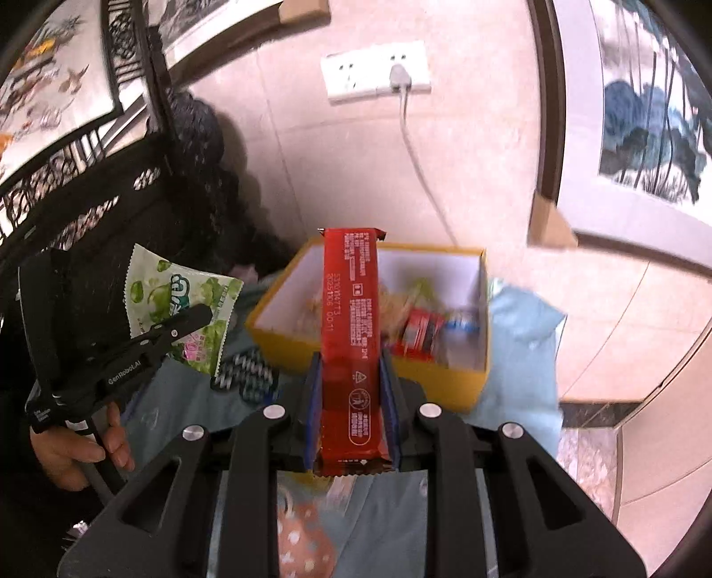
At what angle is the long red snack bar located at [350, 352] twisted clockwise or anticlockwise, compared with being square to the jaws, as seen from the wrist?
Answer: 0°
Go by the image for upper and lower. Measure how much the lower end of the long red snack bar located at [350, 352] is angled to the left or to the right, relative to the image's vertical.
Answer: 0°
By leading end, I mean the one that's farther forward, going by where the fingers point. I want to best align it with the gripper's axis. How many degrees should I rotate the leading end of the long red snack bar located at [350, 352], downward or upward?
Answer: turn it 57° downward
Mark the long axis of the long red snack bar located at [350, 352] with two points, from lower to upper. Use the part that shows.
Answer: [351, 475] and [350, 228]
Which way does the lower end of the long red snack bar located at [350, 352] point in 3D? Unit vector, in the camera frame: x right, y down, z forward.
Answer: [0.01, 0.95, -0.31]
